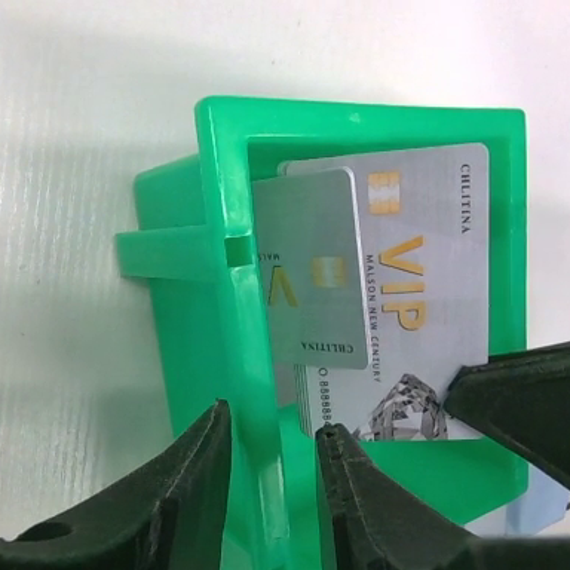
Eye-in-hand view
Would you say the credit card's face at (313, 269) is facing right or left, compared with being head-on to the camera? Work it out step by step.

Normal (right, down, forward): (-0.62, 0.21, -0.76)
Result: left

